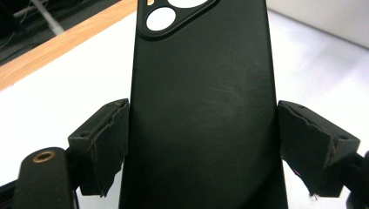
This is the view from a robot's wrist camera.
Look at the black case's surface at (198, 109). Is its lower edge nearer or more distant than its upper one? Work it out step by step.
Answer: Normal (right, down, forward): [-0.03, -0.29, -0.96]
Result: nearer
